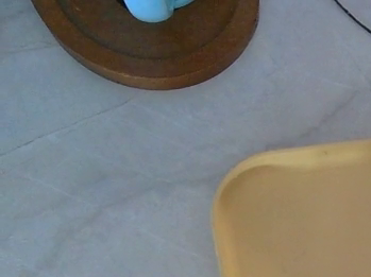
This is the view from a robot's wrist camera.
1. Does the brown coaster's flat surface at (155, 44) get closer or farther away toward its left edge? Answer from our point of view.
Farther away.
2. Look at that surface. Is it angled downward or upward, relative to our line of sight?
Up.
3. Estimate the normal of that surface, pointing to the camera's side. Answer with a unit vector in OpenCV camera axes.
(-0.09, -0.36, -0.93)
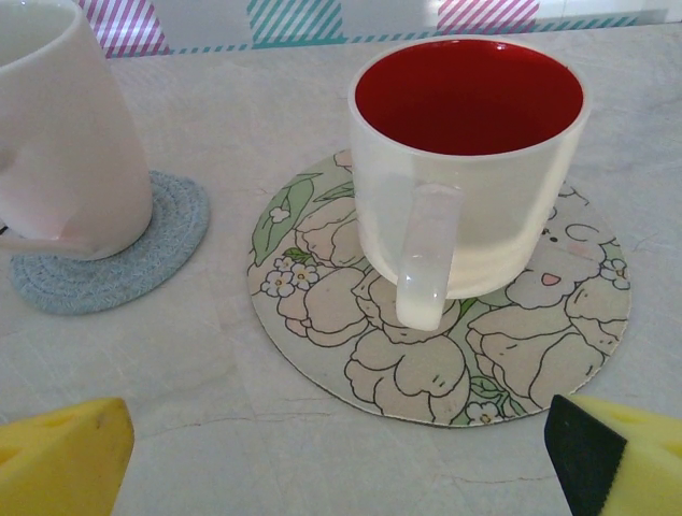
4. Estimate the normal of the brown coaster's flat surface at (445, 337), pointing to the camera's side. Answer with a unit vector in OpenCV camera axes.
(-0.08, -0.64, -0.77)
